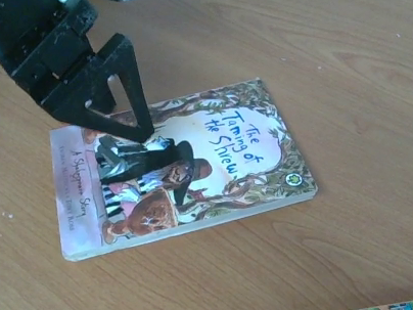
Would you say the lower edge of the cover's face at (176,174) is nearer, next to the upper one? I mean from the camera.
yes
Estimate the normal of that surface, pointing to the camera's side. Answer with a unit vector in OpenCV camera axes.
(0.00, -0.62, -0.79)
